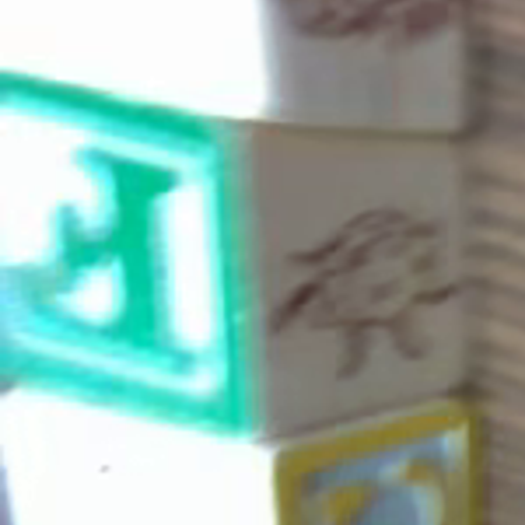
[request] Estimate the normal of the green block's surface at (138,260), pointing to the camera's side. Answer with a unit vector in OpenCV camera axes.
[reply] (-0.70, 0.13, -0.70)
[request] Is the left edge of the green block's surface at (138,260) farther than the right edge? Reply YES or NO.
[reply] YES
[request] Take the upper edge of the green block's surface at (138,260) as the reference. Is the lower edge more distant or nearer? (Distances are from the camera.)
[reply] More distant
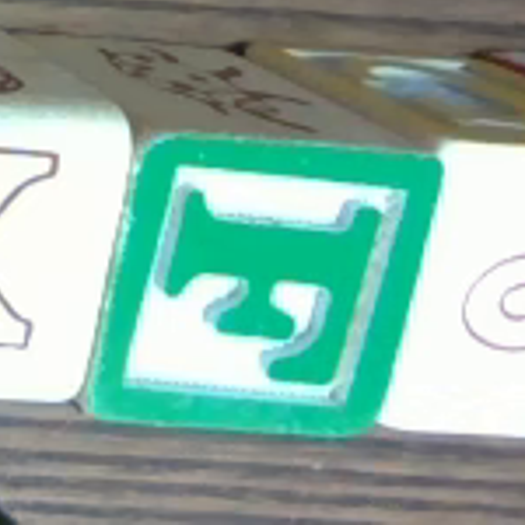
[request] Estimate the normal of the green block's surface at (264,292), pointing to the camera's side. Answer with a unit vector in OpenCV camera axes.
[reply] (0.56, 0.42, -0.72)
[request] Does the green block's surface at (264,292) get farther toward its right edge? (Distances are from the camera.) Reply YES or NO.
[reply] YES
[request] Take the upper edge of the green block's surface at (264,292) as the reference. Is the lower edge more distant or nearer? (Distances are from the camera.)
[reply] More distant
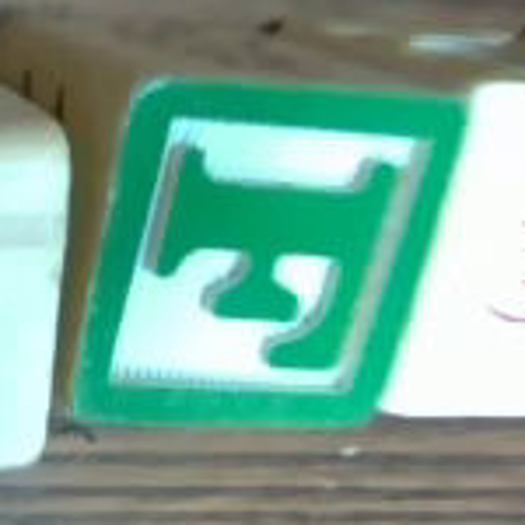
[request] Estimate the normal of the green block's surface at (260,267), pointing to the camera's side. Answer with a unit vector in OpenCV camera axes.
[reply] (0.52, 0.35, -0.78)
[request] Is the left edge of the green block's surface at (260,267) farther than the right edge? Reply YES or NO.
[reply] NO
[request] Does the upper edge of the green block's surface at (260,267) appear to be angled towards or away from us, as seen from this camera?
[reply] Towards
